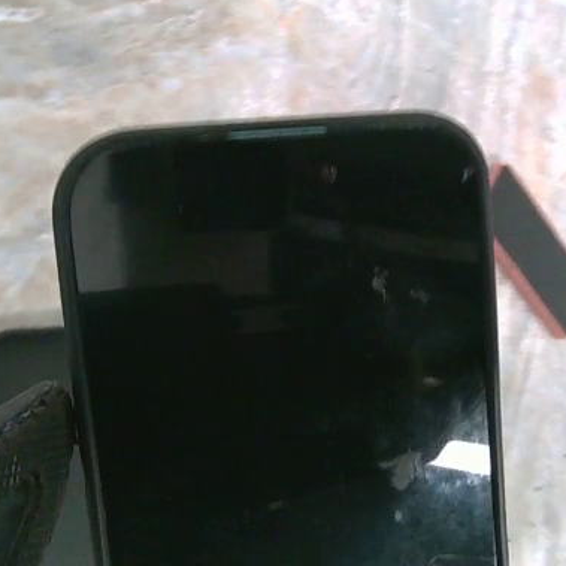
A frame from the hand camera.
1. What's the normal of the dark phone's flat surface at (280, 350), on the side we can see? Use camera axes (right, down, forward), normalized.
[0.14, 0.20, -0.97]
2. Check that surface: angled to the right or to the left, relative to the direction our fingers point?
To the right
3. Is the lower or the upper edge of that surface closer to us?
The upper edge
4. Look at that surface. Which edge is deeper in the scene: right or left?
The right edge
